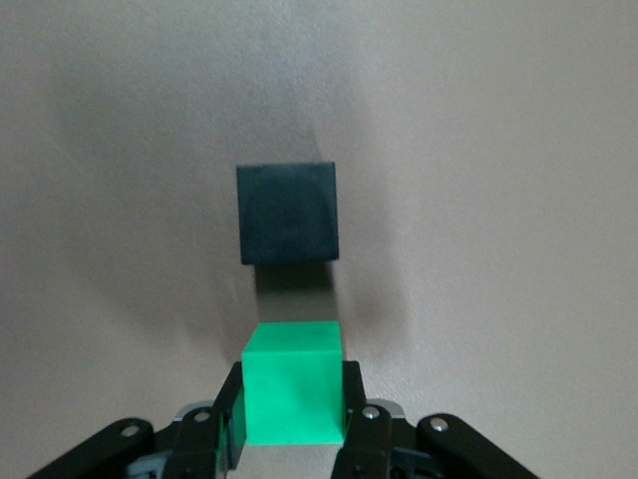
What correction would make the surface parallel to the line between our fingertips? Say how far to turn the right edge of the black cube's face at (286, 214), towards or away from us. turn it towards us by 3 deg
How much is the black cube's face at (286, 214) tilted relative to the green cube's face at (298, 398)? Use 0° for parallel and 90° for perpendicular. 3 deg
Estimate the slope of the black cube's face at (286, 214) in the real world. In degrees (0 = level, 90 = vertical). 1 deg
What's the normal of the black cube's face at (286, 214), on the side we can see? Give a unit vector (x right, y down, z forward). x=0.05, y=0.02, z=-1.00
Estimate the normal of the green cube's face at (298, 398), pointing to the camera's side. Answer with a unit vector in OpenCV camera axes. x=0.00, y=0.00, z=-1.00
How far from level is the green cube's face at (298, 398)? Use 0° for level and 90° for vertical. 2 deg
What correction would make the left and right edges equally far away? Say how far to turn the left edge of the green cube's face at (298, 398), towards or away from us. turn it towards us by 3 deg
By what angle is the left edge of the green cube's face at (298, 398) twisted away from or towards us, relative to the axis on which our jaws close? 0 deg
